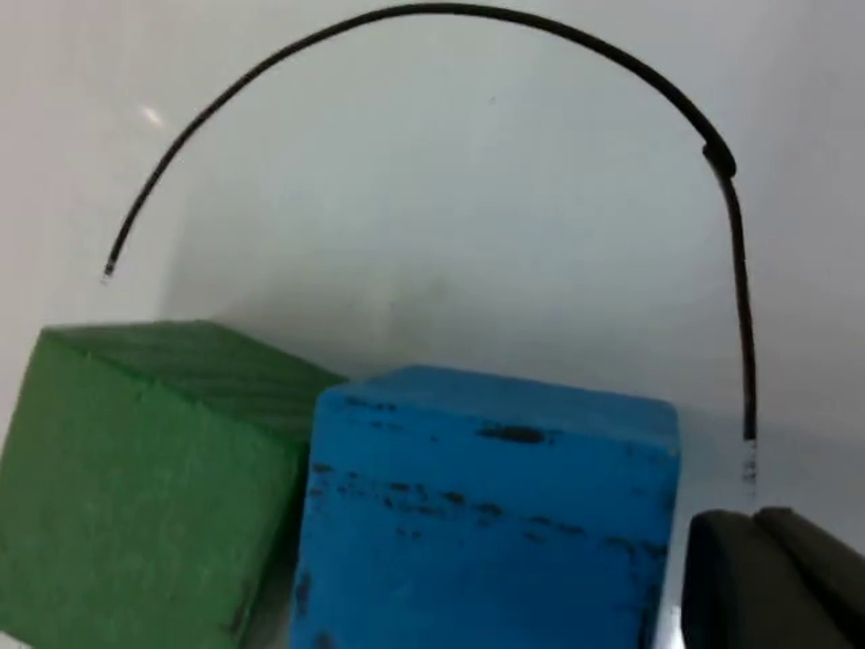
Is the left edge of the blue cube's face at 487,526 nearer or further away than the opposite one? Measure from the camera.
Further away
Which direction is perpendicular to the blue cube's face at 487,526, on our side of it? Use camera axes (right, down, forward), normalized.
[-0.28, -0.03, -0.96]
